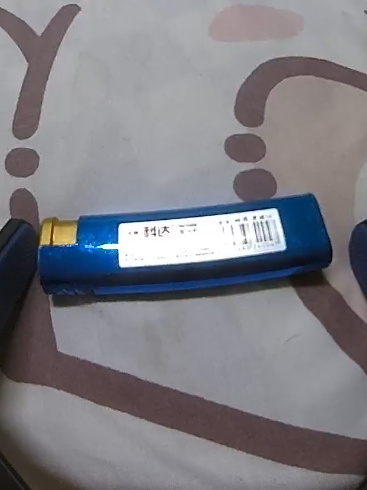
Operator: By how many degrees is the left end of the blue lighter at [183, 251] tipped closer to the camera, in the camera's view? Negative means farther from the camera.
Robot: 1
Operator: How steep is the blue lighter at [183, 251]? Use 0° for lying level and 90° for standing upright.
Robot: 1°
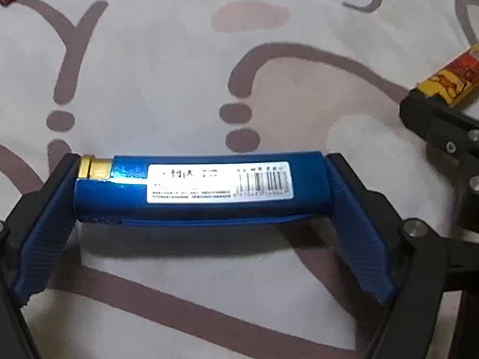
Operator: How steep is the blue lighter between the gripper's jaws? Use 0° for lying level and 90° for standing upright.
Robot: 1°
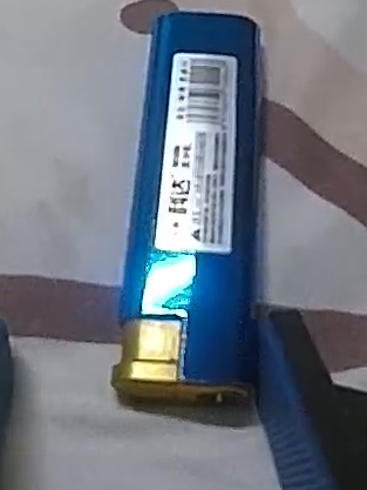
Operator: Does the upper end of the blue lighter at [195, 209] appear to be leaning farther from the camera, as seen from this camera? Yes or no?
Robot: yes
